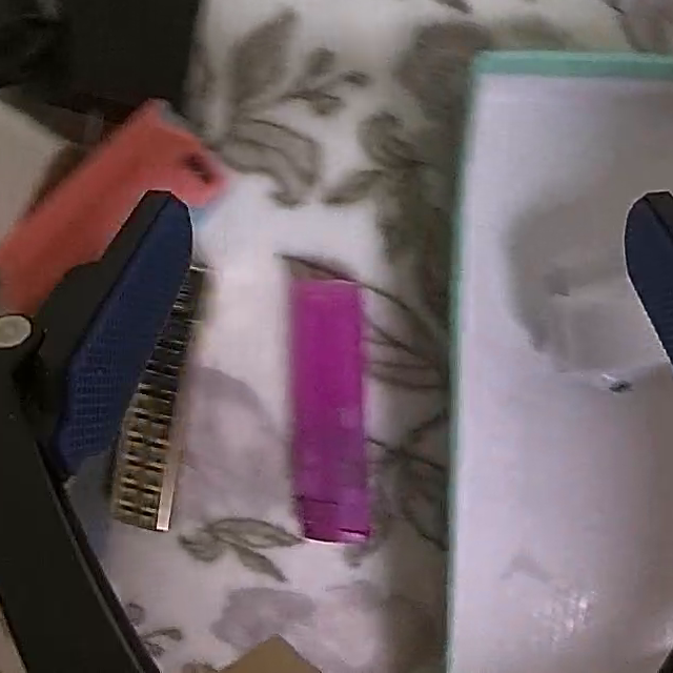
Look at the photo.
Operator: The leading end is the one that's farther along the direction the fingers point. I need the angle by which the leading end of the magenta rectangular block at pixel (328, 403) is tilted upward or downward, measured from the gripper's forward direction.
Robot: upward by 50°
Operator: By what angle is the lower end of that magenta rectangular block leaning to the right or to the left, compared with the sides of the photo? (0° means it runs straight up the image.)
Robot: 0°
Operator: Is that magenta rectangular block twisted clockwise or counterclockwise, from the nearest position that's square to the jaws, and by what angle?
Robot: counterclockwise by 1°
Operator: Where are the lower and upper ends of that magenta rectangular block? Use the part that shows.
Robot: (330, 544) and (328, 259)
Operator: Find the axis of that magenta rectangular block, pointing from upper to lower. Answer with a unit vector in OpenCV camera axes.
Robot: [-0.01, 1.00, 0.04]
